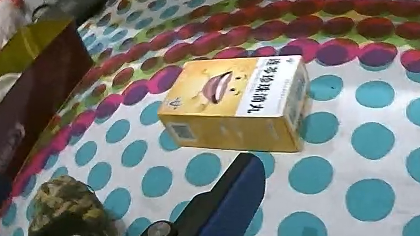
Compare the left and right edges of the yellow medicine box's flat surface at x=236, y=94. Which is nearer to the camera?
The right edge

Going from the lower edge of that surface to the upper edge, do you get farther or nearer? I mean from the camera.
Farther

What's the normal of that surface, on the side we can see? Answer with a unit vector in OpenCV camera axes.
[-0.40, -0.66, -0.63]

